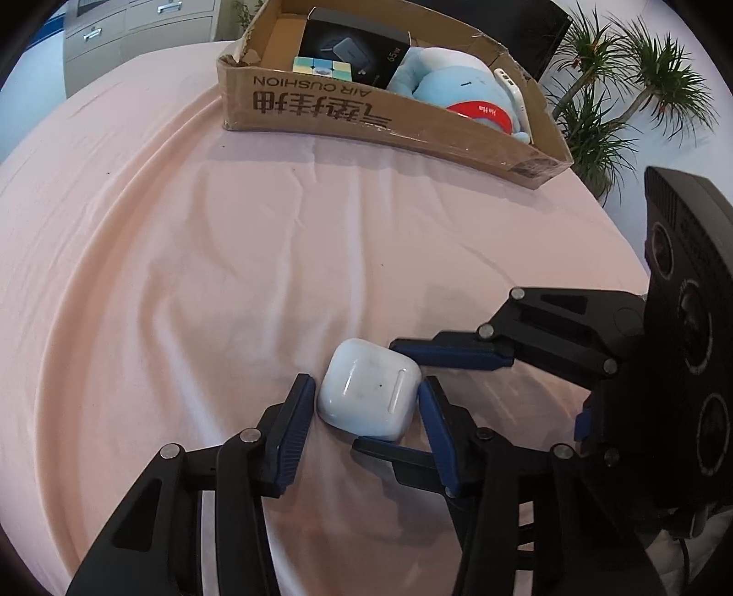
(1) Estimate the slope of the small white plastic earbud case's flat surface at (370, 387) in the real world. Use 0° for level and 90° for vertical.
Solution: 10°
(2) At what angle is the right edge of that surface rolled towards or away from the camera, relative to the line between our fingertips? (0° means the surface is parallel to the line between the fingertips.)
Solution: away from the camera by 5°
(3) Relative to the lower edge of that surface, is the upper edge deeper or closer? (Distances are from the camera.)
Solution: deeper
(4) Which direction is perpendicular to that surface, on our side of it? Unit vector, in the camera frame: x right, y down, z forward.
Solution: (0.11, -0.53, -0.84)
